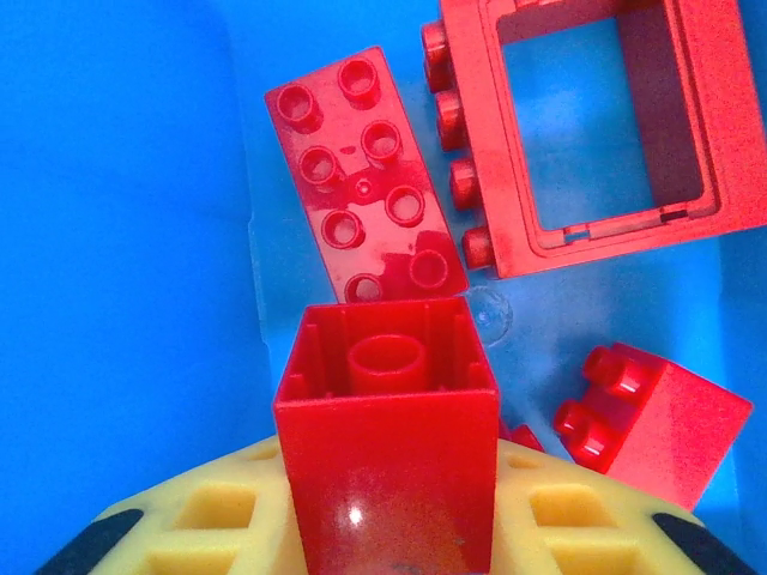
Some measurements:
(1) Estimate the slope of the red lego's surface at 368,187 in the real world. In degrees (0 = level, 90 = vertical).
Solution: 0°
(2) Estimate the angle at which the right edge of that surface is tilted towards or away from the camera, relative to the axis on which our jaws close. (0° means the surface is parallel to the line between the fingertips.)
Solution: Towards by 5°
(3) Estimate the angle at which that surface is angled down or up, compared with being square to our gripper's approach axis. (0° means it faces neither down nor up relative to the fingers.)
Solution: Up by 23°
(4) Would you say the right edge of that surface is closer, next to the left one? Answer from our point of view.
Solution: Yes
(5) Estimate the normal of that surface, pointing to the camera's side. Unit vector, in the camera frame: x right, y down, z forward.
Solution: [-0.11, 0.04, -0.99]
